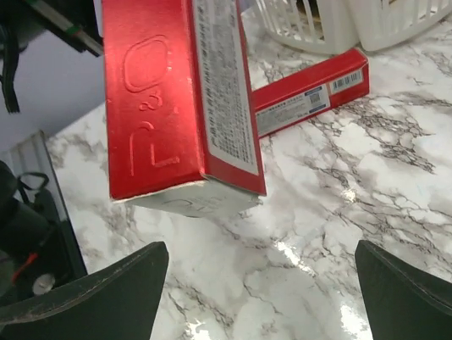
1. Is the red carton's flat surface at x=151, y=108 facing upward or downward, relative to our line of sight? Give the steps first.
Normal (right, down, forward): x=-0.44, y=-0.26, z=-0.86
Result: up
